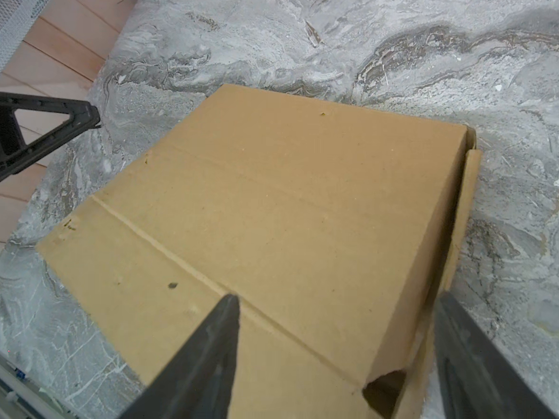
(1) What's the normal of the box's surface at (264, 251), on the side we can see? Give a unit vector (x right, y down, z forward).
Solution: x=-0.35, y=-0.59, z=-0.73
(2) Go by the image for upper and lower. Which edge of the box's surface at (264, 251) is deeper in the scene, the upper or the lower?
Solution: upper
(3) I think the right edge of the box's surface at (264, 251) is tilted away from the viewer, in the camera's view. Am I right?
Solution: no
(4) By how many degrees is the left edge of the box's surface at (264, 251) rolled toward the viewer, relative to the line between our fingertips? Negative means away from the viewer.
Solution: -14
